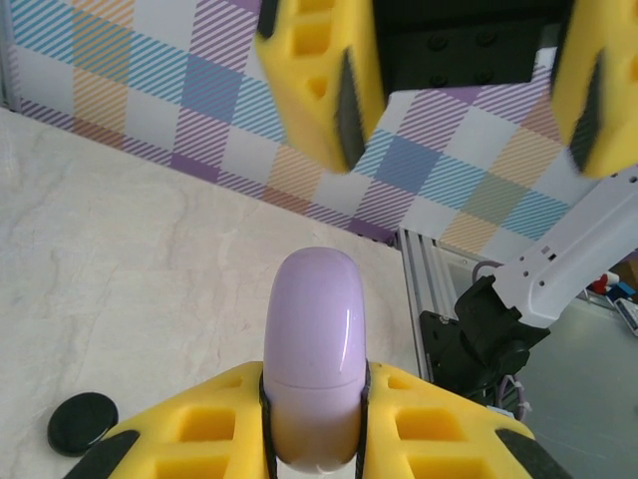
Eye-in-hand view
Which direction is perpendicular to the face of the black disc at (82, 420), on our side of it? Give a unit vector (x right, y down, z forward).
x=0.35, y=-0.72, z=-0.60

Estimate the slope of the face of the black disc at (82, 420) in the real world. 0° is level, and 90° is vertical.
2°

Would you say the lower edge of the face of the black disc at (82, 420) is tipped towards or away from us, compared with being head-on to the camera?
towards

